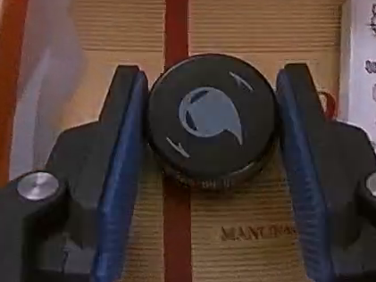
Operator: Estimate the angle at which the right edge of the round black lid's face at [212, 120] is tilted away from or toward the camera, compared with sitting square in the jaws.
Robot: away from the camera by 2 degrees
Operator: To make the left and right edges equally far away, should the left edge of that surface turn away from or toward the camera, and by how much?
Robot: turn it away from the camera by 3 degrees
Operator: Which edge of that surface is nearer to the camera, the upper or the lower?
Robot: the lower edge
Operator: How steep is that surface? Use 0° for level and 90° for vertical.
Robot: 3 degrees
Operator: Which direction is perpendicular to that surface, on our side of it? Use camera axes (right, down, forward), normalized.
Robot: (0.01, -0.18, -0.98)
